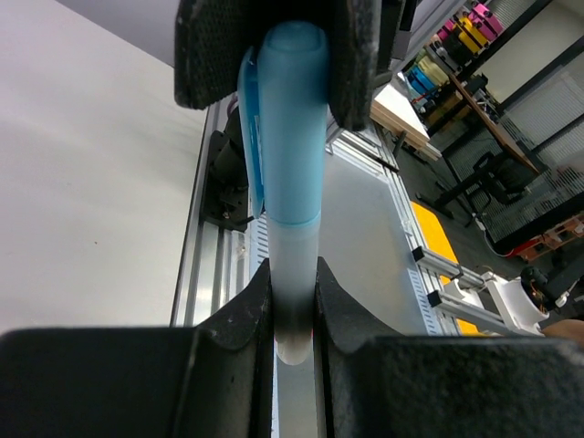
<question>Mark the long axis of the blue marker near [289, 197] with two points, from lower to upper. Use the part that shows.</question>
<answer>[298, 363] and [279, 22]</answer>
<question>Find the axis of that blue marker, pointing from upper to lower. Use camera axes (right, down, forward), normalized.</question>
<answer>(0.04, 0.76, 0.65)</answer>
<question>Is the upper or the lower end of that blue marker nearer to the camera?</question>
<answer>Upper.</answer>
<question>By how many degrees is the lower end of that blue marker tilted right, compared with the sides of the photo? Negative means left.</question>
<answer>3</answer>
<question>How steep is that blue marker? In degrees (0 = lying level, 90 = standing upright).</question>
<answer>52 degrees.</answer>
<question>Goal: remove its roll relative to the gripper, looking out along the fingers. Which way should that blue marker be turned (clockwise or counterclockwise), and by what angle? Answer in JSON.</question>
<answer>{"turn": "clockwise", "degrees": 1}</answer>
